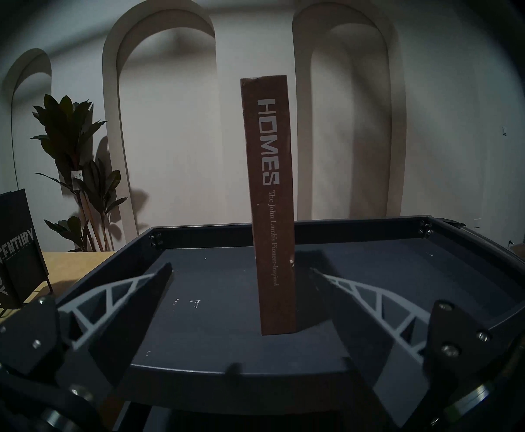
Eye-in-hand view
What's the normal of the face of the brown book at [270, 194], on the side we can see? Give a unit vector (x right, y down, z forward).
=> (0.07, 0.28, -0.96)
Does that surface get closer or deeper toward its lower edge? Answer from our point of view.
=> deeper
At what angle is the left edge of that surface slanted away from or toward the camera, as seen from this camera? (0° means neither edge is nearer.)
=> 6 deg toward
